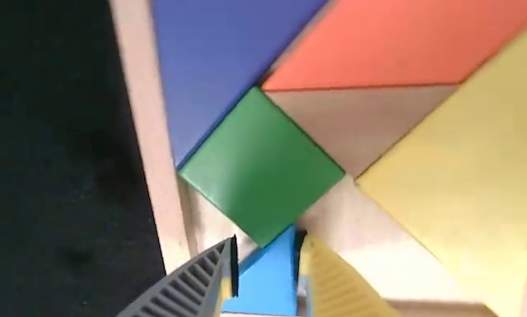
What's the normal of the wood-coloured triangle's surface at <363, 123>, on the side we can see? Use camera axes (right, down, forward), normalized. [-0.12, 0.32, -0.94]
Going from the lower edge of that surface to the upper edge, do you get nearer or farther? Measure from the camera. nearer
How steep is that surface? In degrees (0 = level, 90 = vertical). 2 degrees
